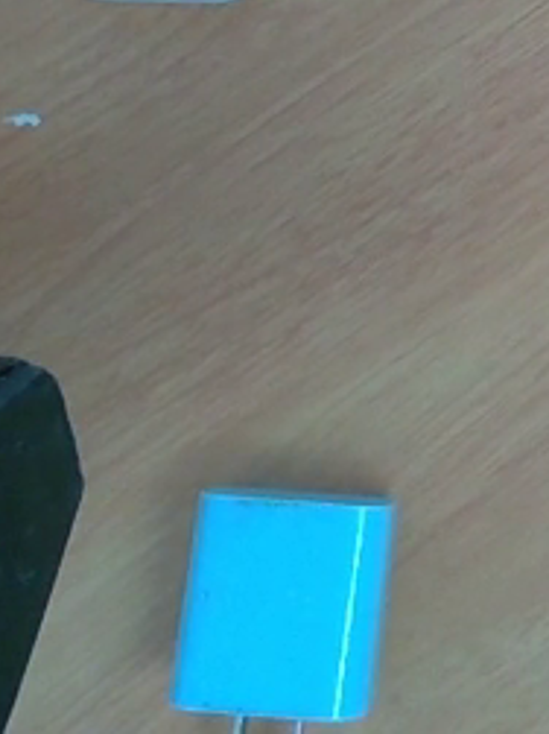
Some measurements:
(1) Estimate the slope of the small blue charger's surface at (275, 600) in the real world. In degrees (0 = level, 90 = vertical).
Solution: 2 degrees.
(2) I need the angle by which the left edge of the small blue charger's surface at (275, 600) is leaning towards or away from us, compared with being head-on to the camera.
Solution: 15 degrees away.
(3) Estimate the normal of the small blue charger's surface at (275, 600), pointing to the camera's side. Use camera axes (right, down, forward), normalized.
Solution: [-0.27, -0.06, -0.96]
